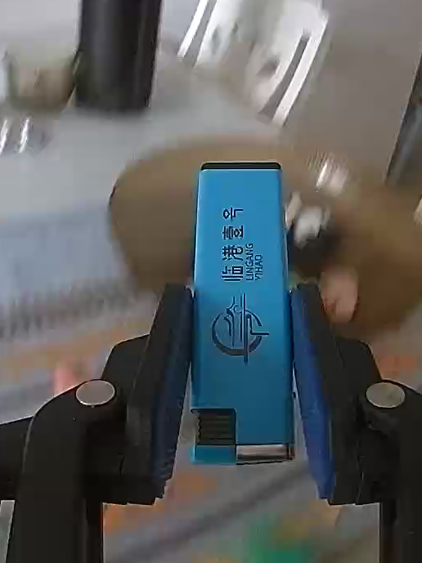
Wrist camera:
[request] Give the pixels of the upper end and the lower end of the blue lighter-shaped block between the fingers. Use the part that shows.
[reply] (237, 163) and (244, 463)
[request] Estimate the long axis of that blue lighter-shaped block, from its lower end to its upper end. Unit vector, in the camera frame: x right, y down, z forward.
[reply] x=0.01, y=-0.92, z=0.38
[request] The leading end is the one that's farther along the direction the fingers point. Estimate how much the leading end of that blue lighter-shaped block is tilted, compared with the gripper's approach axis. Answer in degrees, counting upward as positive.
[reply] 39
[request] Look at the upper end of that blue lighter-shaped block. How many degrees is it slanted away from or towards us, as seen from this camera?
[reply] Away from us by 21 degrees
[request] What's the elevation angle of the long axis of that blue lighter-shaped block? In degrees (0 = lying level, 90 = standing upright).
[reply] 24 degrees
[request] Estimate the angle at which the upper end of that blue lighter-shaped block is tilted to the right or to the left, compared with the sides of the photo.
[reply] To the left by 1 degree
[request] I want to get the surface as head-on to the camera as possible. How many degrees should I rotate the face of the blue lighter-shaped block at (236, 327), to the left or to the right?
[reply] Turn it to the right by 2 degrees
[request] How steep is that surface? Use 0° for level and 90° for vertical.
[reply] 27 degrees
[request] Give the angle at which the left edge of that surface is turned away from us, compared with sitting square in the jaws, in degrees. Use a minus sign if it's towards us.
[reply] 3
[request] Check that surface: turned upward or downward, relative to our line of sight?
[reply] Upward
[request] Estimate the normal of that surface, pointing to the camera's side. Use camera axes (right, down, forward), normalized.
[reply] x=-0.08, y=-0.38, z=-0.92
